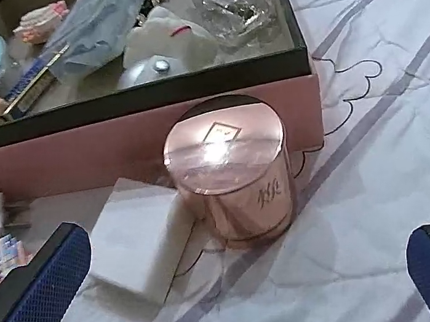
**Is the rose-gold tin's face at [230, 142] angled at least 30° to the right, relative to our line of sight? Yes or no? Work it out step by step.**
Normal (right, down, forward): (-0.24, -0.53, -0.81)
Result: No.

